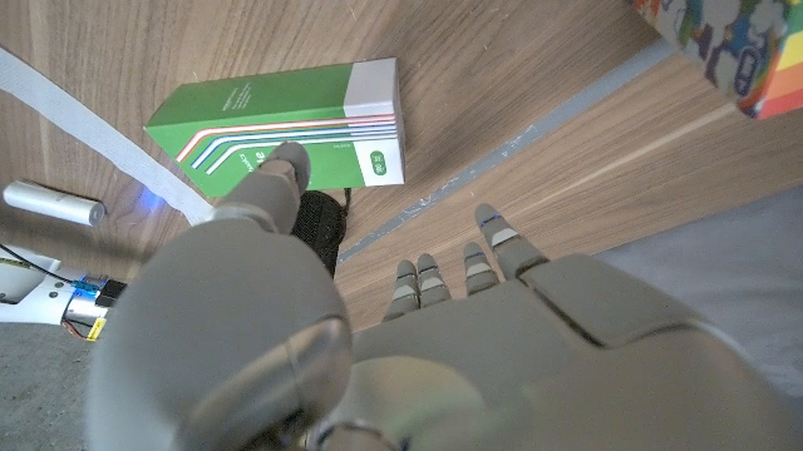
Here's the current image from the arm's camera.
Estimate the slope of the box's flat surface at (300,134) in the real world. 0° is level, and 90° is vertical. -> 1 degree.
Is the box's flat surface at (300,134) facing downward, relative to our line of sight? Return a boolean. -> True
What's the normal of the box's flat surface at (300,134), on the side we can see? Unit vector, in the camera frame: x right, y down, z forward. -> x=-0.02, y=0.80, z=-0.60
